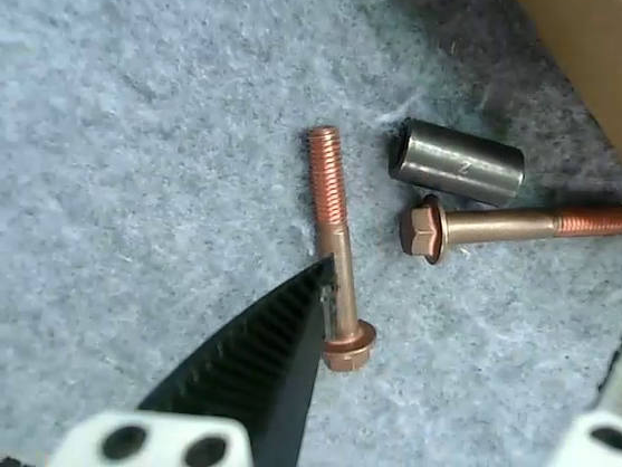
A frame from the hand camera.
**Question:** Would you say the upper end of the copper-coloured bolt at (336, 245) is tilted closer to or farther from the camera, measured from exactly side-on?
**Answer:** closer

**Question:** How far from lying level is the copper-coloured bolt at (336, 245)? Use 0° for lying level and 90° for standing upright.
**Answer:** 1 degree

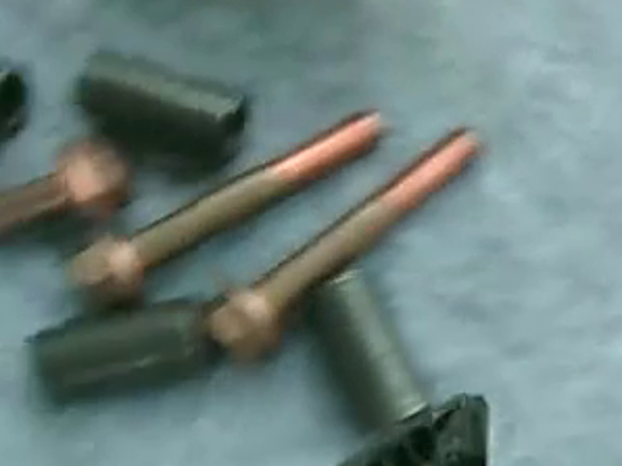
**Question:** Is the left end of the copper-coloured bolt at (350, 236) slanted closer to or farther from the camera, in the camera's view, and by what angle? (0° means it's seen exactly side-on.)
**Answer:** closer by 10 degrees

